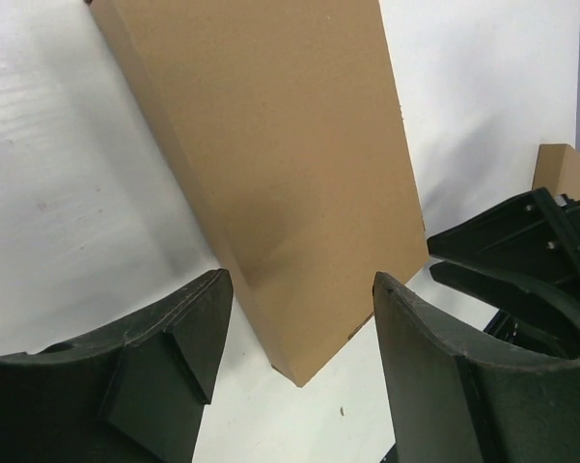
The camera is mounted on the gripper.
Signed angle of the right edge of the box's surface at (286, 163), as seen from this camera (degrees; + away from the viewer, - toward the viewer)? 36
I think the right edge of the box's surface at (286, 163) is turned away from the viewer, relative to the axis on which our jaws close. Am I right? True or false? true
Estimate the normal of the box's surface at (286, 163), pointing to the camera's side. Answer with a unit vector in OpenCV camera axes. [0.60, 0.16, -0.78]
